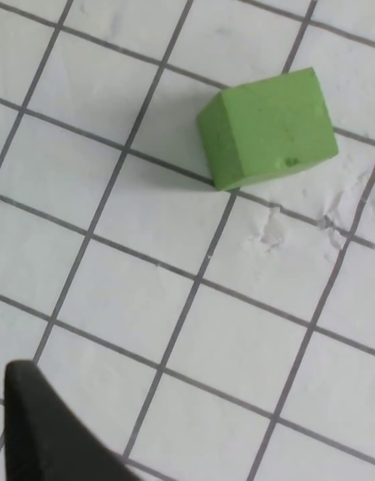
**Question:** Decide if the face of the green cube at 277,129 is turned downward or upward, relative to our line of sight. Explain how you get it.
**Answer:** Normal (right, down, forward): x=0.23, y=-0.09, z=-0.97
Result: Upward

